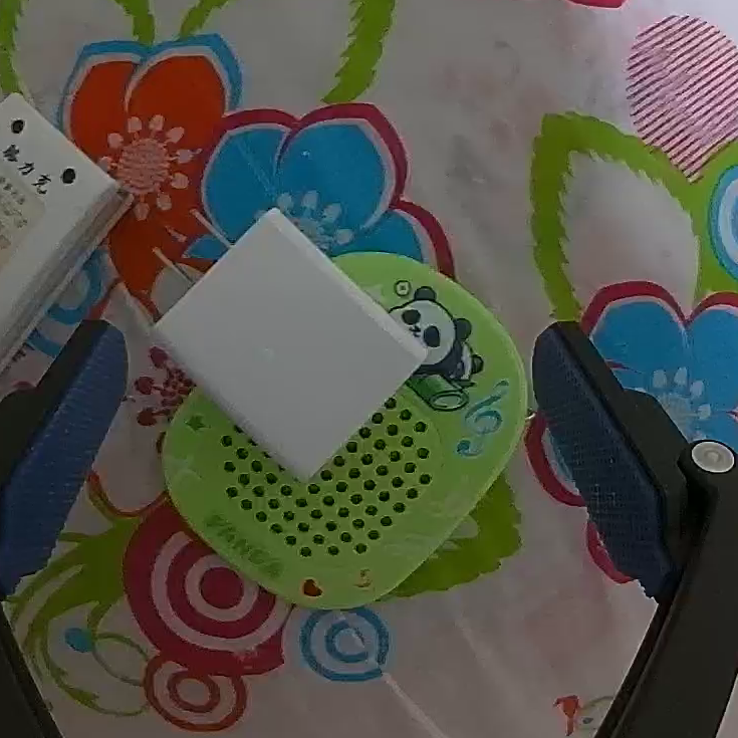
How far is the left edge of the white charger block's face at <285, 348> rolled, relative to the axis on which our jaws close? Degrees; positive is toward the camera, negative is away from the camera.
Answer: -2
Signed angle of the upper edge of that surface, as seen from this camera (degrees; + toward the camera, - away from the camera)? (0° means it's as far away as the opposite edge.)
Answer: 1
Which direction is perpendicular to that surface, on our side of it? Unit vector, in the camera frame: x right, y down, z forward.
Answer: (0.03, 0.05, -1.00)
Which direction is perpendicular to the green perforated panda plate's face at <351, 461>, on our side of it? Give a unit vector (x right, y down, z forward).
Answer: (0.03, 0.05, -1.00)
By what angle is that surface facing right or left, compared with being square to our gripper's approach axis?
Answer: 3° left.
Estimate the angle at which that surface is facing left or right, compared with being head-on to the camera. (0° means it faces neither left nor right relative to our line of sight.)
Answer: 0°.
